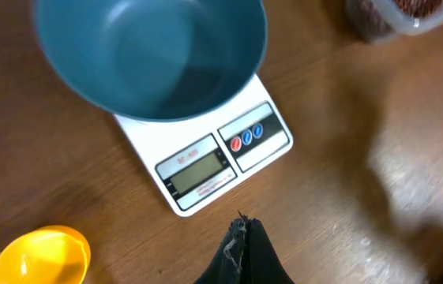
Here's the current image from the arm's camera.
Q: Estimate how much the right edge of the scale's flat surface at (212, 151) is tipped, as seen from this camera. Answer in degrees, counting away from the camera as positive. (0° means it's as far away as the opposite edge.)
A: 7
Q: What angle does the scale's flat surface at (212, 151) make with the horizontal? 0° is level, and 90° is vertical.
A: 6 degrees.
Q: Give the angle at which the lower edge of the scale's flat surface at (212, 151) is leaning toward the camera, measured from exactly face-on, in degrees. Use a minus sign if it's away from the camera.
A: 2
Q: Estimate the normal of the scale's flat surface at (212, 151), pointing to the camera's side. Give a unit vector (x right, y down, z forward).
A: x=0.16, y=-0.07, z=-0.99
